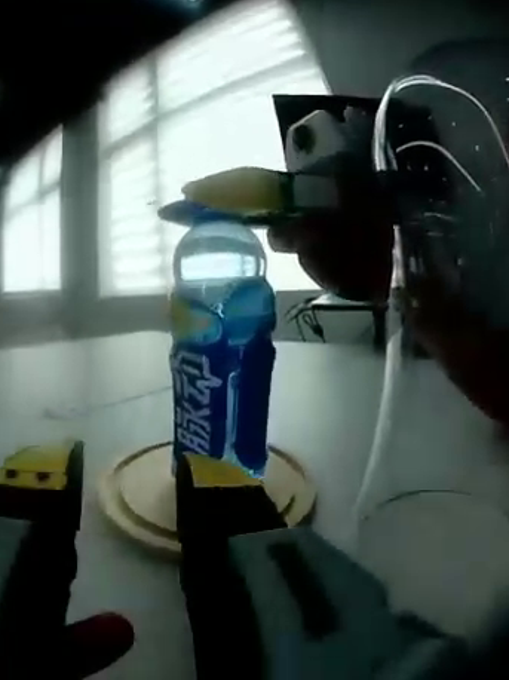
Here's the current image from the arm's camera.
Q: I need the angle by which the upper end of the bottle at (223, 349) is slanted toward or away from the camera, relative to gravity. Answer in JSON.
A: {"direction": "none", "degrees": 0}
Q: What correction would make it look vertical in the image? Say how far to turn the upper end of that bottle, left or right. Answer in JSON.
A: {"turn": "right", "degrees": 2}
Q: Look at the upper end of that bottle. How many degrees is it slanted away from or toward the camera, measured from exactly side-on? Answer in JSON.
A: {"direction": "toward", "degrees": 12}
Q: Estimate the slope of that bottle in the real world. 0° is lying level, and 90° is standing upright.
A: 88°
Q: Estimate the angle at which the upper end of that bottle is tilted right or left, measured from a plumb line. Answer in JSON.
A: {"direction": "left", "degrees": 2}
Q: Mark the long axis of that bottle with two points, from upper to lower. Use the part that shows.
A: (214, 219) and (222, 479)
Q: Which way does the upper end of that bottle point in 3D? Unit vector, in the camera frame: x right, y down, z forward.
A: (-0.03, -0.99, -0.14)
